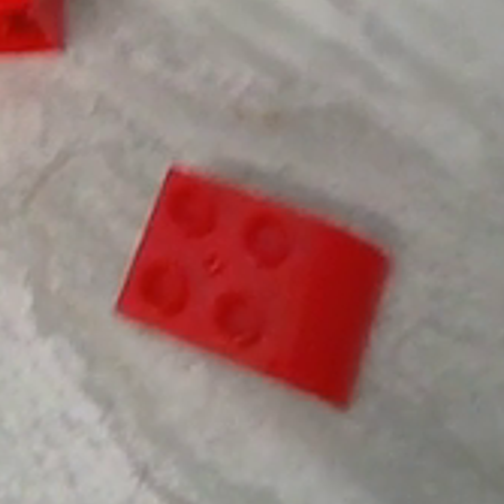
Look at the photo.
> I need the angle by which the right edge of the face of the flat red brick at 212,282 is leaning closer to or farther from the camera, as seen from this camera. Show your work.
Normal (right, down, forward): x=-0.05, y=-0.17, z=-0.98
Result: closer by 5°
